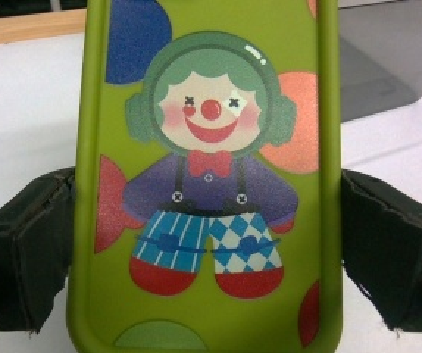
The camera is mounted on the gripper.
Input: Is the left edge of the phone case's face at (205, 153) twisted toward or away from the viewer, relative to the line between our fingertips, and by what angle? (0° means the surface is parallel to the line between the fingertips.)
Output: Away by 1 deg.
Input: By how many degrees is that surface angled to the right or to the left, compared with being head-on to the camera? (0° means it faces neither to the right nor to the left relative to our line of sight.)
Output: Right by 5 deg.
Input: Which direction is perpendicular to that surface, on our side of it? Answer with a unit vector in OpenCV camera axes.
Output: x=0.10, y=-0.07, z=-0.99
